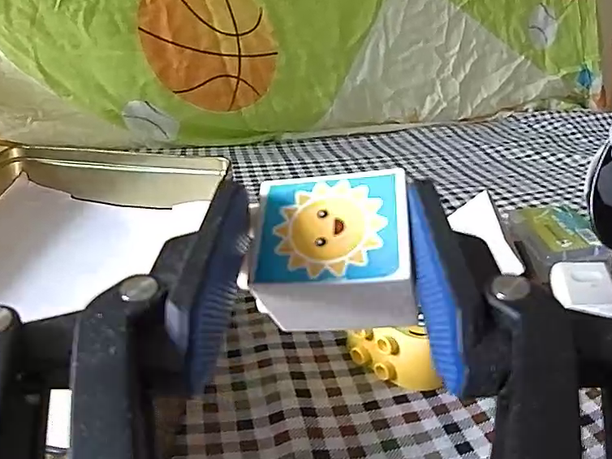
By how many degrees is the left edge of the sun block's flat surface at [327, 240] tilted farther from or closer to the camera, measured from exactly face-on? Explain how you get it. Normal (right, down, forward): [-0.22, -0.48, -0.85]
Result: farther by 12 degrees
